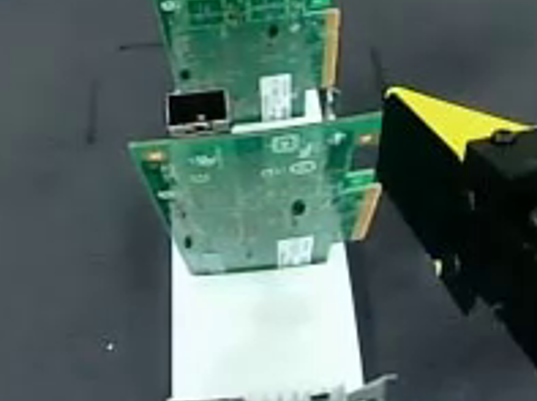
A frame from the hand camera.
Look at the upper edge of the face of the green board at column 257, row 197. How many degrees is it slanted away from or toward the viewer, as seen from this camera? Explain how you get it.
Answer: Normal (right, down, forward): (0.10, 0.91, -0.40)
Result: toward the viewer by 66 degrees
